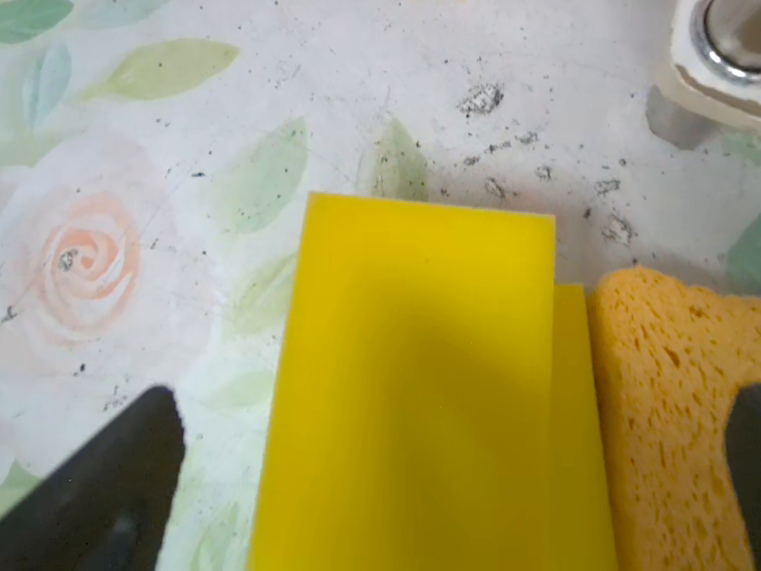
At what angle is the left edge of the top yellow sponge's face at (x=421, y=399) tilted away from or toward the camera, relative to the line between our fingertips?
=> 2° away
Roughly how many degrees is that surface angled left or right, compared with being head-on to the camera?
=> 5° left
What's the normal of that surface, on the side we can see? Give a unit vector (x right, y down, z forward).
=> [-0.16, -0.09, -0.98]
